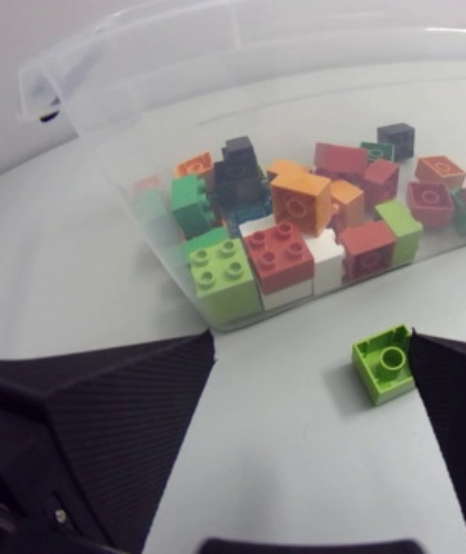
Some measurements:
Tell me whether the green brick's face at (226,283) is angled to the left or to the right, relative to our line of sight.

right

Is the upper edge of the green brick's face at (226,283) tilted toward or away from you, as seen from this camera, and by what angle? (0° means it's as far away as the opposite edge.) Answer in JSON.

{"direction": "toward", "degrees": 52}

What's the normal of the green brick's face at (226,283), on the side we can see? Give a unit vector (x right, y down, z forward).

[0.20, 0.76, -0.62]

